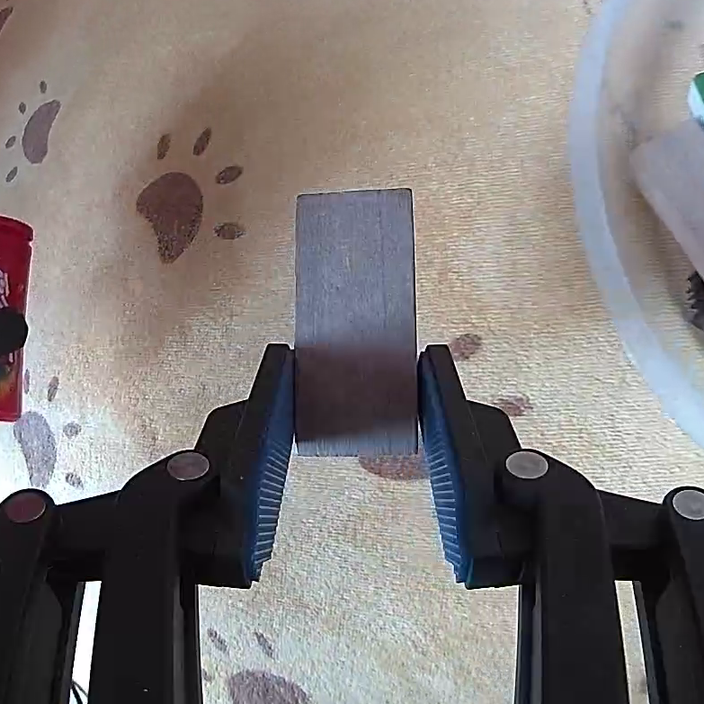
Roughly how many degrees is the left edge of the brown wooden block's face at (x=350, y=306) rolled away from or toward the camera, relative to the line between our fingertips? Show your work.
Normal (right, down, forward): (-0.14, -0.01, -0.99)
Line between the fingertips: (1.00, 0.00, -0.01)
Result: Away by 7°
